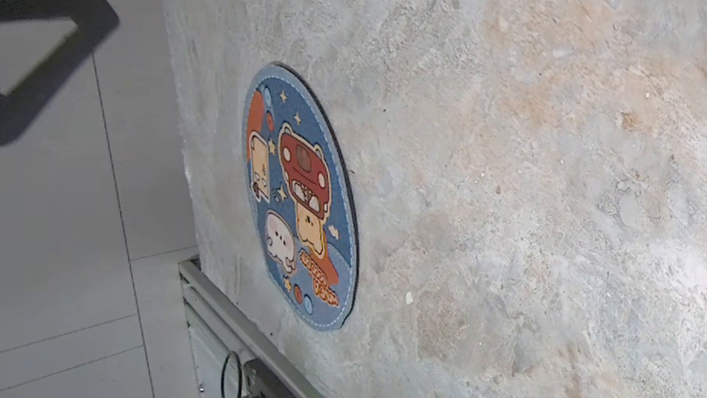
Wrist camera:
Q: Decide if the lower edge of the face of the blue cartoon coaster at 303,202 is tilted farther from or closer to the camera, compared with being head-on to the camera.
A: Farther.
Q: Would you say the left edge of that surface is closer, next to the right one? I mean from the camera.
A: No.
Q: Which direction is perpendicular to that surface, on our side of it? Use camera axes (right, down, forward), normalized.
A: (-0.90, 0.21, -0.37)
